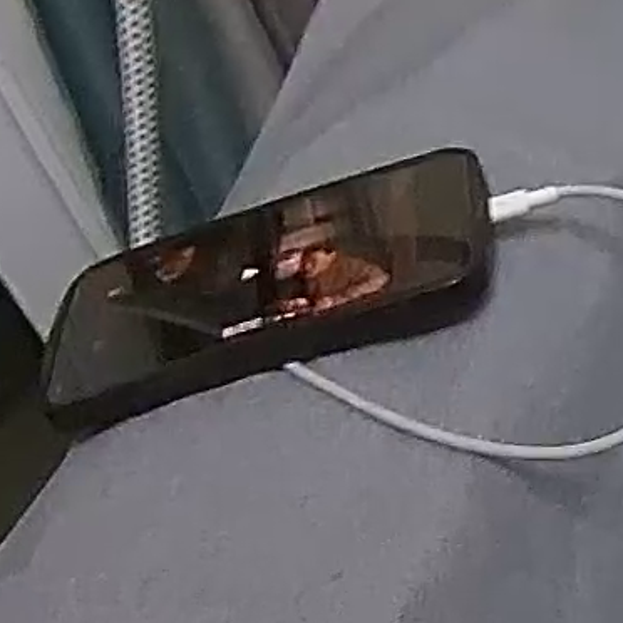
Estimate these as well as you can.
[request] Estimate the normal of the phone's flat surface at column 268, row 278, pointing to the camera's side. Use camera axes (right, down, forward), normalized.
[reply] (-0.37, -0.72, -0.58)
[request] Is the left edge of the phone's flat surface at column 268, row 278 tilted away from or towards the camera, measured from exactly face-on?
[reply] Away from the camera.
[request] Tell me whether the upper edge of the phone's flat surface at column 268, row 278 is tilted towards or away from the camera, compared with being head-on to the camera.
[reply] Away from the camera.
